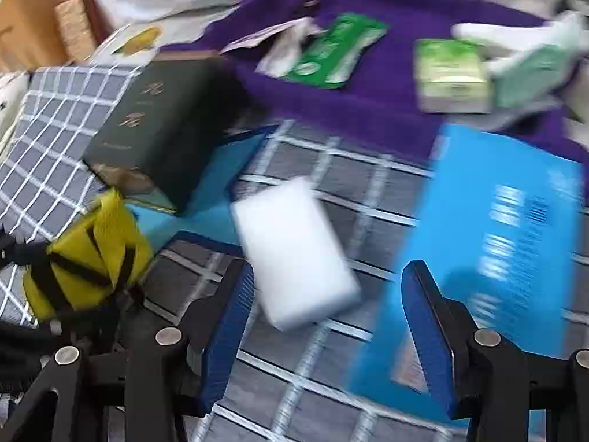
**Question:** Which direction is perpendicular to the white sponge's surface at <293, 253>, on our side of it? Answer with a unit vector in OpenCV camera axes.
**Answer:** (-0.21, -0.43, -0.88)

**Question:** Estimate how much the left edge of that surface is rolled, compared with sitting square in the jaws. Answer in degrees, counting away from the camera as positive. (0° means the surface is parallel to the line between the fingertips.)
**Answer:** 7

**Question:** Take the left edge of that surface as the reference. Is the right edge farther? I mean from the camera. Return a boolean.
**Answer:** False

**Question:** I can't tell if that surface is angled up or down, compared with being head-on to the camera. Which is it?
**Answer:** Up.

